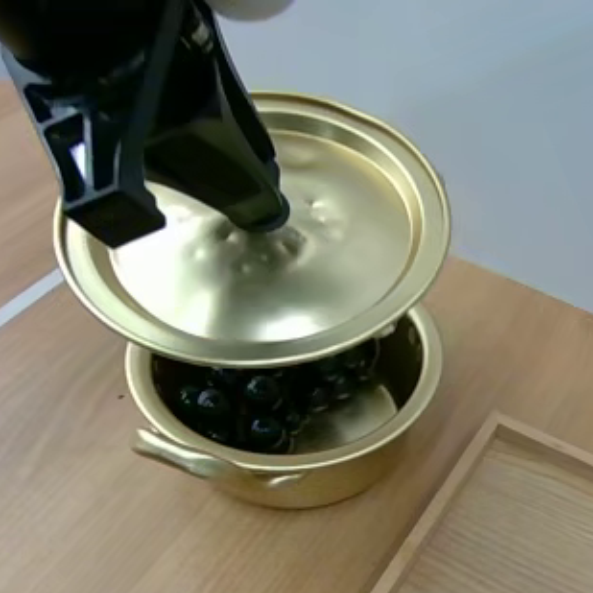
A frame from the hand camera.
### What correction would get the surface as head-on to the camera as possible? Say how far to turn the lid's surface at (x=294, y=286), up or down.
turn it 39 degrees down

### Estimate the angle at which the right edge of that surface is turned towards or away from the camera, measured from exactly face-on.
5 degrees towards the camera

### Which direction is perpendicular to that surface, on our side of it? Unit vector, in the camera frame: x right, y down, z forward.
(-0.07, -0.62, -0.78)

